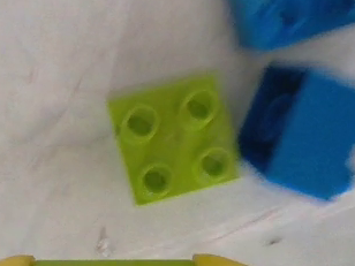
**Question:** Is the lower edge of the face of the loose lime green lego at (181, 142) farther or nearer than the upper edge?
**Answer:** farther

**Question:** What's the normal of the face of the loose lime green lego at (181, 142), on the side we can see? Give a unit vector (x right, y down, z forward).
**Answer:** x=0.11, y=0.24, z=-0.97

